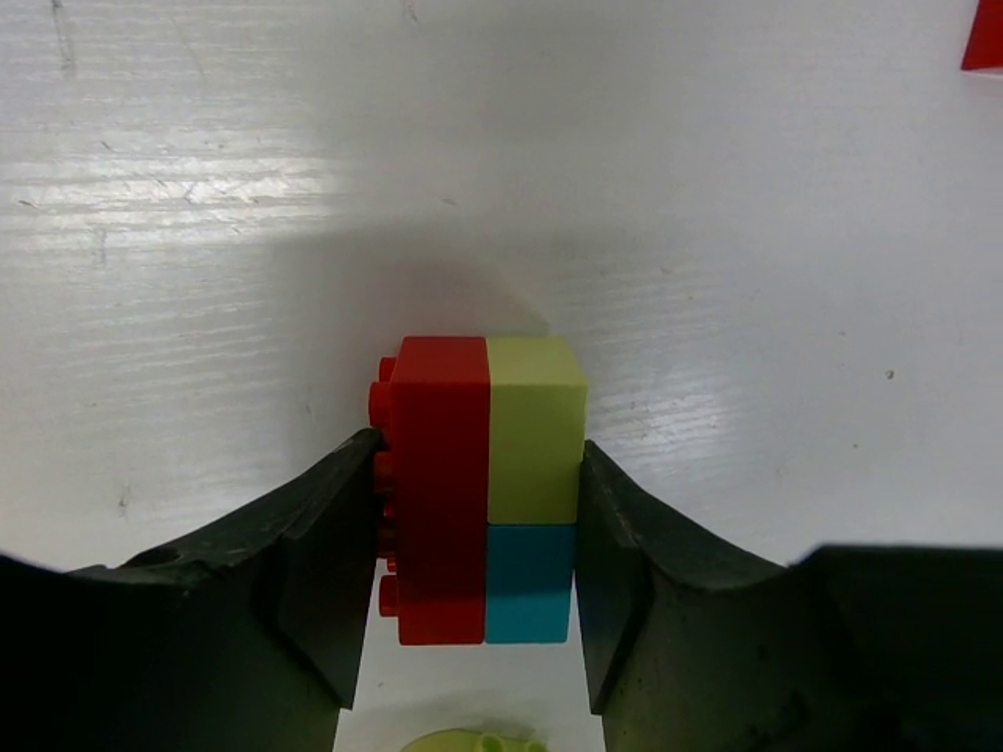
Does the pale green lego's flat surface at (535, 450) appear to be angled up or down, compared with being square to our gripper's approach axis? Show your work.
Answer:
Normal (right, down, forward): [0.12, 0.26, -0.96]
Fingers: [0.01, -0.77, 0.64]
Result: up
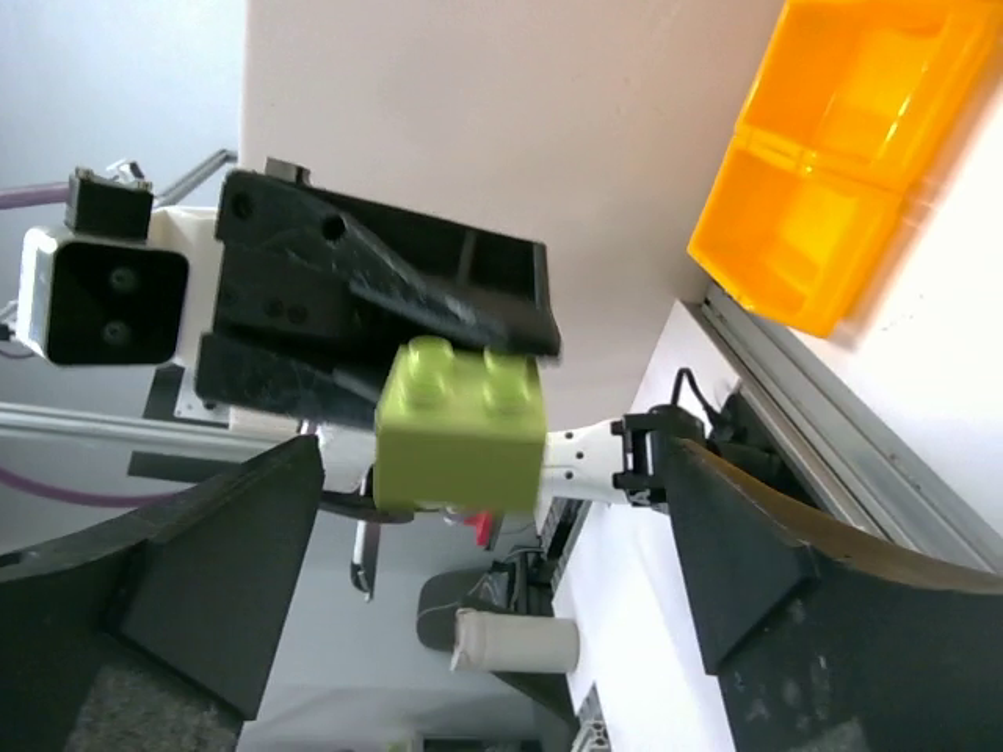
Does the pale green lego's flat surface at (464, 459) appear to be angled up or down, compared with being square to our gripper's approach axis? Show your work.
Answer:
Normal (right, down, forward): [-0.10, 0.39, -0.92]
Fingers: [0.02, -0.77, 0.64]
Result: up
